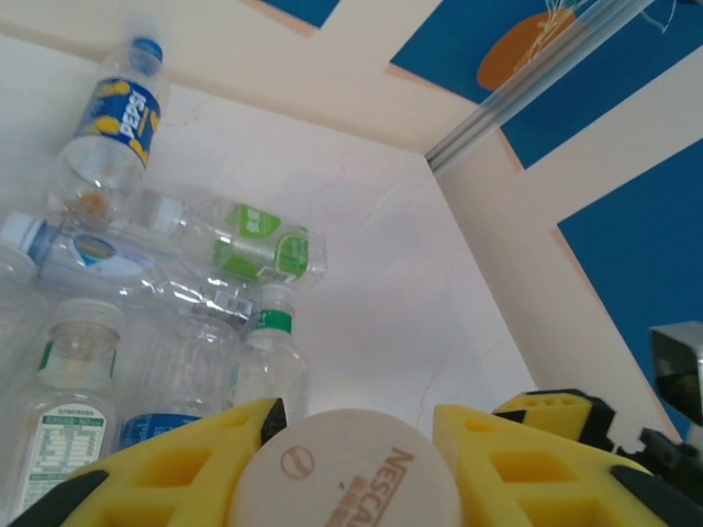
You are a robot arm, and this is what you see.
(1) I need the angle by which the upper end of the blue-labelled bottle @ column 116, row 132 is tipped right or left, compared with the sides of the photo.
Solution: 18° right
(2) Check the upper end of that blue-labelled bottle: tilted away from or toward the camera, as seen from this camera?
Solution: Away from the camera
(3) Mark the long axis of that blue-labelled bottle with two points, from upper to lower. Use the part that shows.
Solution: column 147, row 37 and column 86, row 224
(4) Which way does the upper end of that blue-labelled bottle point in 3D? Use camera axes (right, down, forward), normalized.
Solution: x=-0.08, y=-0.84, z=0.54
